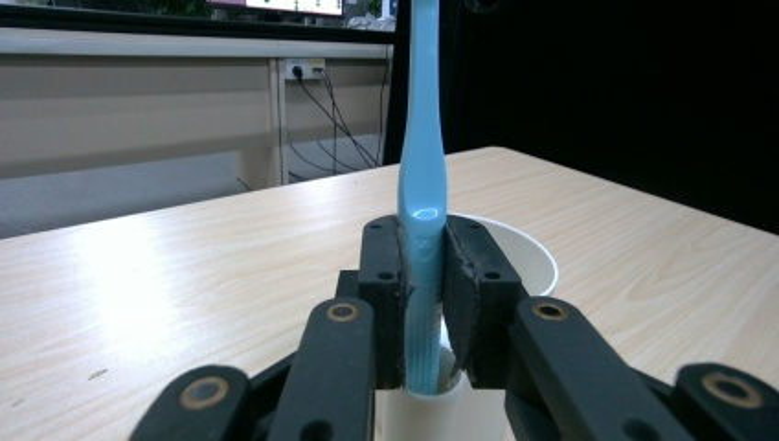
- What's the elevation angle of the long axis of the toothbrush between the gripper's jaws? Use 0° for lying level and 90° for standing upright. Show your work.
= Ends: lower column 423, row 393; upper column 423, row 0
Axis, upper to lower (right, down, forward): x=0.01, y=0.99, z=0.12
Up: x=0.07, y=-0.89, z=-0.45
Result: 70 degrees
